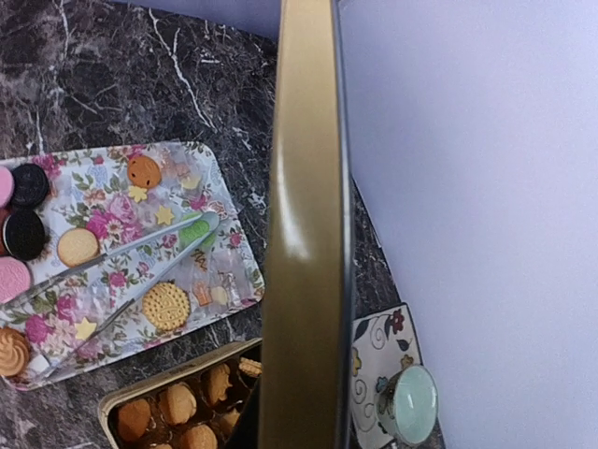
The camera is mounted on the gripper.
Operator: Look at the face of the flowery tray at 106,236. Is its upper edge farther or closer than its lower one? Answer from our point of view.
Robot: farther
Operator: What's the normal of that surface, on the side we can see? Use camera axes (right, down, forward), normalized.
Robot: x=0.58, y=-0.38, z=-0.72
